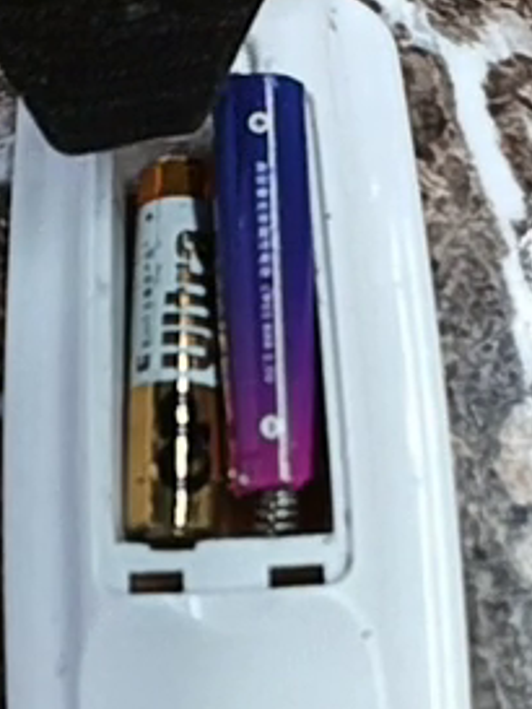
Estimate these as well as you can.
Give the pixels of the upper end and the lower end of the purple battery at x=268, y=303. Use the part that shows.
x=260, y=75 and x=275, y=531
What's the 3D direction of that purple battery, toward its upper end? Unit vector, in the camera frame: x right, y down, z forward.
(-0.03, -0.98, 0.22)
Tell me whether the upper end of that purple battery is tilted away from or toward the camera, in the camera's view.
away
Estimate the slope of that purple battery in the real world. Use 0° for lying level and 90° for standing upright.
7°
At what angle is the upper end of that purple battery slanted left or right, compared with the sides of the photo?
2° left
